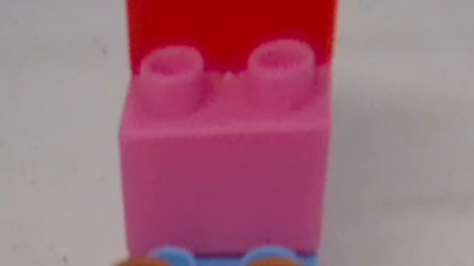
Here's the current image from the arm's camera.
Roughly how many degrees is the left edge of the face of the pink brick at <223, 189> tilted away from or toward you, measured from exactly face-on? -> 4° away
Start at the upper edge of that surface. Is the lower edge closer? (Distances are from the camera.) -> No
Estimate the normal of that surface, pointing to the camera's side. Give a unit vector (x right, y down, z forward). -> [-0.06, 0.43, -0.90]
